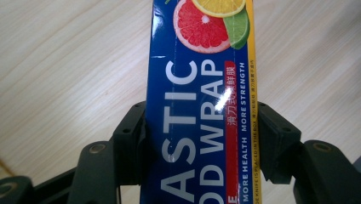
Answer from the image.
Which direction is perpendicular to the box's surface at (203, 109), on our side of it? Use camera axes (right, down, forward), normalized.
x=0.02, y=-0.19, z=-0.98
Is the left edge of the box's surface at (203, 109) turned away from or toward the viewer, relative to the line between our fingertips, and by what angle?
toward the viewer by 1 deg
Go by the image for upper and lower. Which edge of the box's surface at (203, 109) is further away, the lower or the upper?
the upper edge
